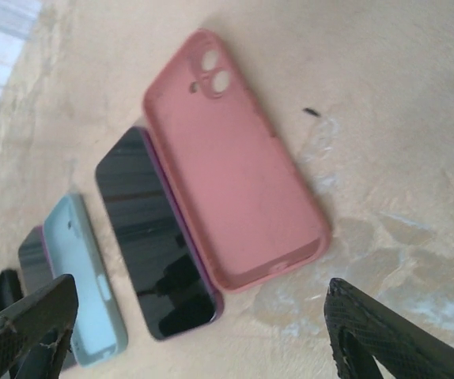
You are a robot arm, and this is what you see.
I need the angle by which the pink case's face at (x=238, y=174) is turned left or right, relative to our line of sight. left by 32 deg
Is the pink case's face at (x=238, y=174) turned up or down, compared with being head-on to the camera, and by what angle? up by 3 deg
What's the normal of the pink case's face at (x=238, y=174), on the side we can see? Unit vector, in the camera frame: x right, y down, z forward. x=-0.57, y=0.00, z=-0.82
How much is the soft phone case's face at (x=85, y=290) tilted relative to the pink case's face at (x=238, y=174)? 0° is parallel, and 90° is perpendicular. 0 deg
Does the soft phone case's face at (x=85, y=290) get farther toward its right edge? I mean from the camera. no
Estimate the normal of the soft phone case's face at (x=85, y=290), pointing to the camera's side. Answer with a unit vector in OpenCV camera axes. x=-0.57, y=0.01, z=-0.82
